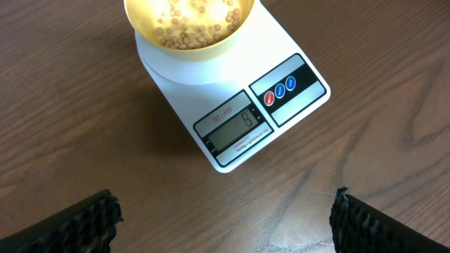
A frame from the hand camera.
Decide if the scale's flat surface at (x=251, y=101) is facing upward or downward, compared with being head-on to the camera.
up
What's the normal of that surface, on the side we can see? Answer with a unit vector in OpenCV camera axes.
(0.02, -0.11, -0.99)
